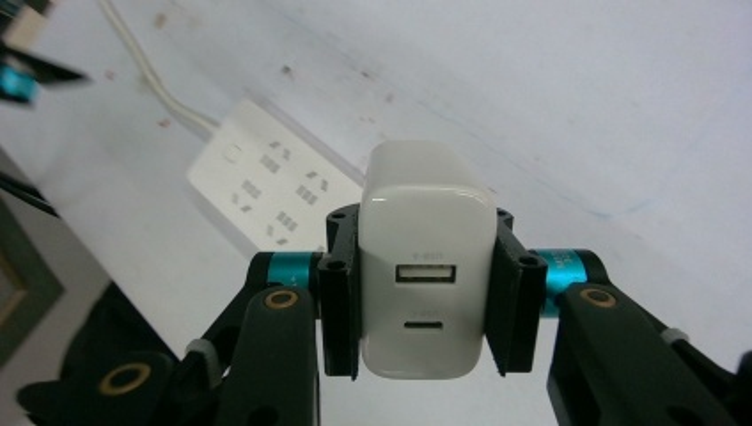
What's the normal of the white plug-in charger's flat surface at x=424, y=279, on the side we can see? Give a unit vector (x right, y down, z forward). [-0.01, 0.30, -0.95]
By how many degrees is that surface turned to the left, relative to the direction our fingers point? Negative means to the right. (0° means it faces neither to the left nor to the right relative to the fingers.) 1
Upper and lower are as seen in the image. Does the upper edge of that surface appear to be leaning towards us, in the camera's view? yep
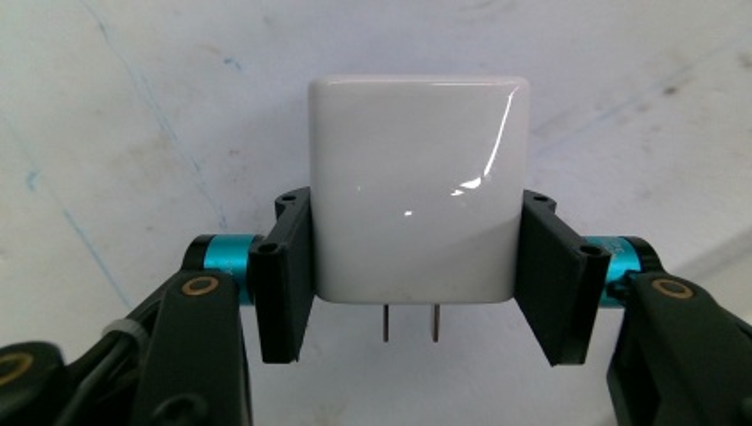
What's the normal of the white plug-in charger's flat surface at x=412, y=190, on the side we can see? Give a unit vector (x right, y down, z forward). [0.00, 0.19, -0.98]
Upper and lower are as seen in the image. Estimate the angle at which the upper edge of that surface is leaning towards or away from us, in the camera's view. 8 deg towards
